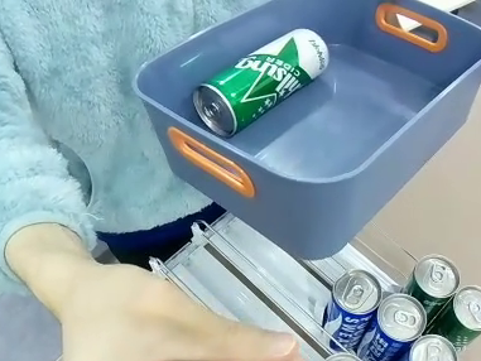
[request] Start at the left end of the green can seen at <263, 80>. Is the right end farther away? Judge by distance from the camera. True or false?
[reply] True
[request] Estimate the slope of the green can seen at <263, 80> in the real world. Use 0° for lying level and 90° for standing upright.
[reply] 2 deg
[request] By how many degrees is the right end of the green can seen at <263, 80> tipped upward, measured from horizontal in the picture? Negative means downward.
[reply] 36
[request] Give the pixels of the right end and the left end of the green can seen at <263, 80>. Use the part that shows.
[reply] <323, 40> and <205, 124>
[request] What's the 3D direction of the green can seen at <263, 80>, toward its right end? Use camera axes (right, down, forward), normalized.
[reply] x=0.69, y=-0.61, z=0.38
